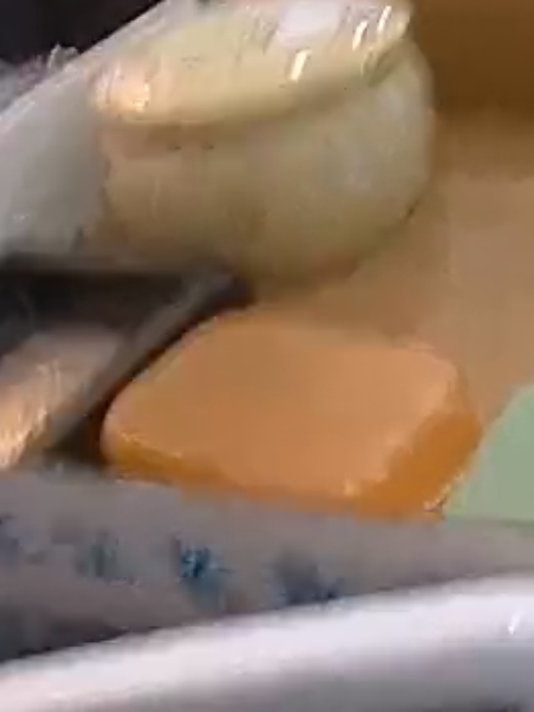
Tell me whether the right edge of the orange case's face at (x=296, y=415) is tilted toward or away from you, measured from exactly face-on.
toward

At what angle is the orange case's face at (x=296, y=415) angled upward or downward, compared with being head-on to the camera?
52° up

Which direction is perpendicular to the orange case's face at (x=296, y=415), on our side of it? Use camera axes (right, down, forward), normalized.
x=-0.25, y=-0.80, z=-0.55

